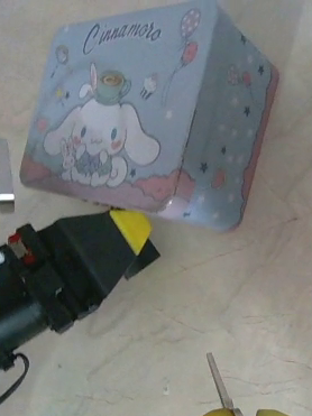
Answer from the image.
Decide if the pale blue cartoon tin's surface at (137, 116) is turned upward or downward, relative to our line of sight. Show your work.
Normal (right, down, forward): x=-0.62, y=-0.24, z=-0.75
Result: upward

